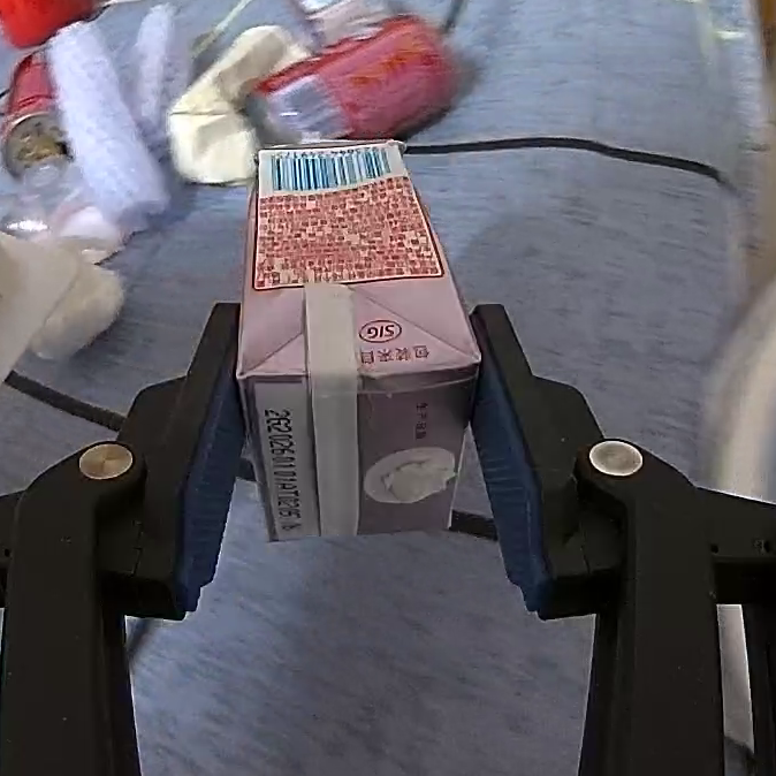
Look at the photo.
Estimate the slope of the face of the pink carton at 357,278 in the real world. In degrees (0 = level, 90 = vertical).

14°

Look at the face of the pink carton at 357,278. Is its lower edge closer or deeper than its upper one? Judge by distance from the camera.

closer

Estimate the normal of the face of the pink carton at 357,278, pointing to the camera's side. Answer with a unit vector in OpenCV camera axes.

[0.02, -0.65, -0.76]

